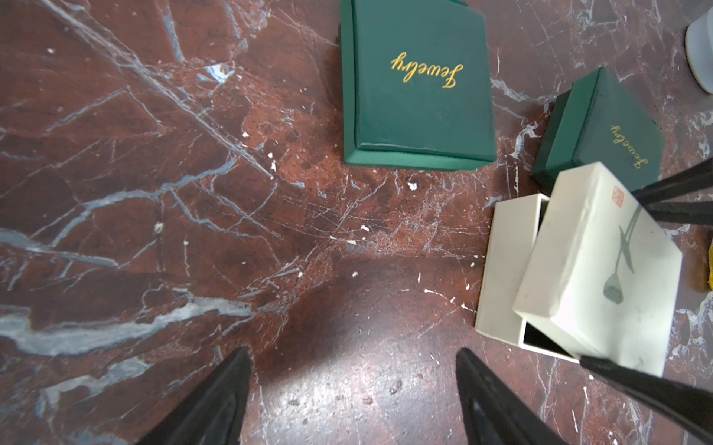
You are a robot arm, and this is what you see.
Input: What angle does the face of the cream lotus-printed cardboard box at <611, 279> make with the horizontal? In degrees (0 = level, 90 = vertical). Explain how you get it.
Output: Normal (right, down, forward): (0.31, -0.10, -0.95)
Up: (0.33, -0.10, -0.94)
Result: 1 degree
